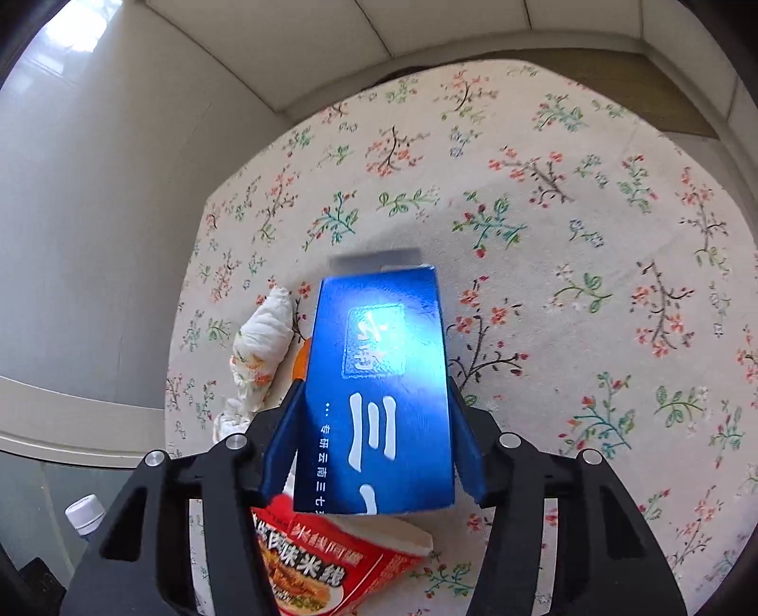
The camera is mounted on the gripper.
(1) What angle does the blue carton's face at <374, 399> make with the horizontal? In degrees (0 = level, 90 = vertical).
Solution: 26°.
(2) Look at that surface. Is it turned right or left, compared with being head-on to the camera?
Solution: Left.
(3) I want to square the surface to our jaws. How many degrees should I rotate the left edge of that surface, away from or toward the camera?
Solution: Turn it toward the camera by 11°.
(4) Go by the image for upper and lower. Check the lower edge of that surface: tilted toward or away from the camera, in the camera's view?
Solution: Toward.
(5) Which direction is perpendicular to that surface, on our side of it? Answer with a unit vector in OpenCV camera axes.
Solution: (-0.17, -0.61, -0.77)
